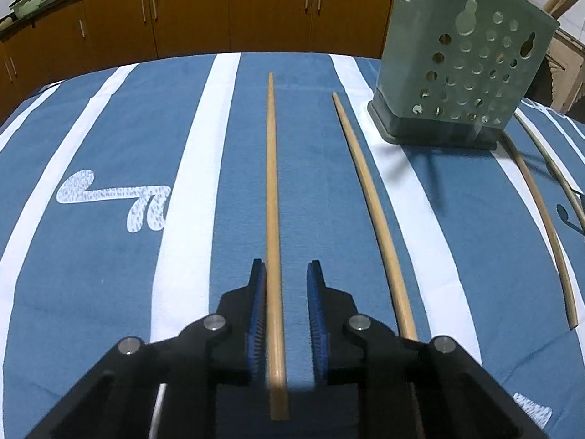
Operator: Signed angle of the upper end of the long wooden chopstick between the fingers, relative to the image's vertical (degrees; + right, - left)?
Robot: -1
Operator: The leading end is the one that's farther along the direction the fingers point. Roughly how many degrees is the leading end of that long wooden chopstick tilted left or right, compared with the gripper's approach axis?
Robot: 3° left.
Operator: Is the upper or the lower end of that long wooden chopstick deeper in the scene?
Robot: The upper end.
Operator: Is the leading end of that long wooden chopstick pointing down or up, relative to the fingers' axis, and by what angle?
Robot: 35° up.
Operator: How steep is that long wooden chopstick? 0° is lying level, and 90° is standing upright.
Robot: 1°.
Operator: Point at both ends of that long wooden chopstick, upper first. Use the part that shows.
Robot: (270, 73) and (279, 420)
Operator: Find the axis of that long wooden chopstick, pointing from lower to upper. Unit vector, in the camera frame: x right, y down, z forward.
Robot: [-0.06, -0.81, 0.58]
